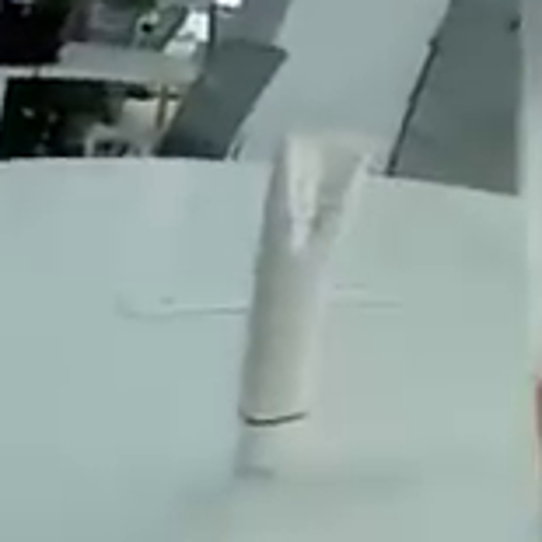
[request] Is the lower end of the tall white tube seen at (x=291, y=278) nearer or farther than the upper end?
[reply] farther
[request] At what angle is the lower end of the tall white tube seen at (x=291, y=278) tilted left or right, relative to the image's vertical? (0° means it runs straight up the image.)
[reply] 10 deg left
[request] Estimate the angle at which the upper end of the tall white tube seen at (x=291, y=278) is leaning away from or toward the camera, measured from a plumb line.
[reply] 1 deg away
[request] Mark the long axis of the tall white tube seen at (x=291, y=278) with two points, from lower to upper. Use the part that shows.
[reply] (x=273, y=426) and (x=323, y=132)
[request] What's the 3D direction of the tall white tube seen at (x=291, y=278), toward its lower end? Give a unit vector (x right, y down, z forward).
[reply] [-0.12, 0.95, 0.28]
